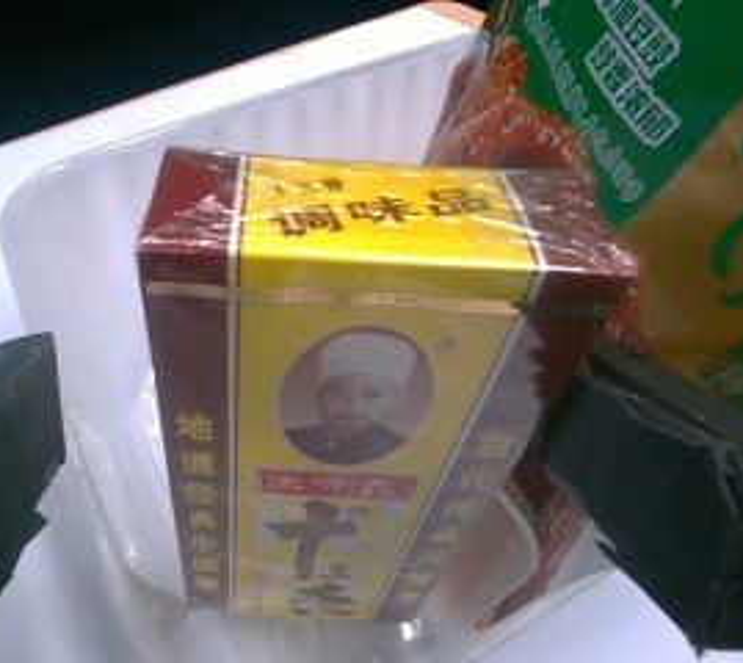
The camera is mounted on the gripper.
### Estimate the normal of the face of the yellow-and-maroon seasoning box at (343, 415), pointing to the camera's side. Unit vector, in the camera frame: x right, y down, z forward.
(0.10, 0.70, -0.71)

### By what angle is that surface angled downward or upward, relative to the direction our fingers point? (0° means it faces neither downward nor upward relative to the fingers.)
Down by 27 degrees.

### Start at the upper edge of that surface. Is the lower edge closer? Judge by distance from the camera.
No.

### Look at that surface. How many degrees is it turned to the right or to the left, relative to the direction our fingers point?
Left by 3 degrees.

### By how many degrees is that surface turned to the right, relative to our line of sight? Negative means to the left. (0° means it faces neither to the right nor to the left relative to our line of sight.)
5

